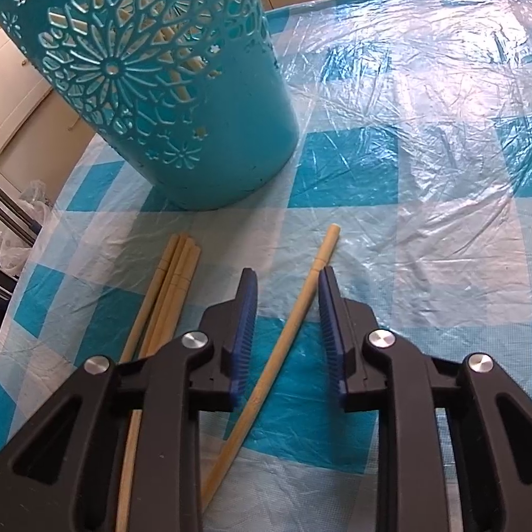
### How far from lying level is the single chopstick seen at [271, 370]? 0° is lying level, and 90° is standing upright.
1 degree

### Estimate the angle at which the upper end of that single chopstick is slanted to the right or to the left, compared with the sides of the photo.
26 degrees right

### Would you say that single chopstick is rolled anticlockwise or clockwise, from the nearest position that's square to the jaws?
Clockwise

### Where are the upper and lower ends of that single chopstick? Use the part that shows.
[336, 224] and [199, 507]

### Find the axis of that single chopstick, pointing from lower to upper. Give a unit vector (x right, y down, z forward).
[0.43, -0.86, 0.28]

